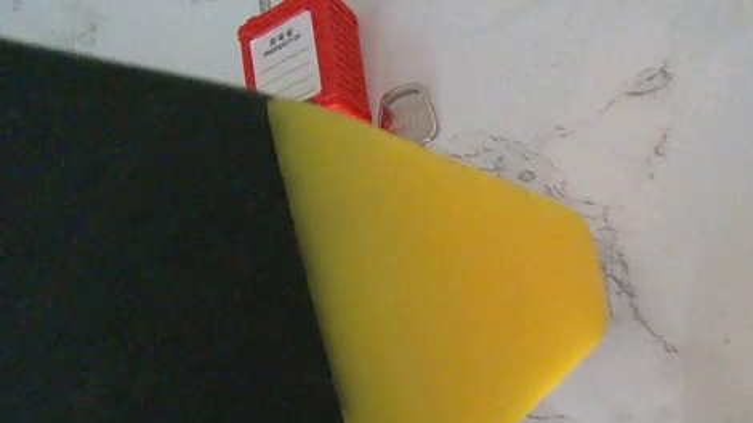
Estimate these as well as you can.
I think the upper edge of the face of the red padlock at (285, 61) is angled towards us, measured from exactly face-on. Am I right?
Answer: nope
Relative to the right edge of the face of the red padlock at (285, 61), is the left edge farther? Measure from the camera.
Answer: yep
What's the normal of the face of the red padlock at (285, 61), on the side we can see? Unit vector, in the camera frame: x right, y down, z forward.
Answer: x=-0.56, y=-0.27, z=-0.78
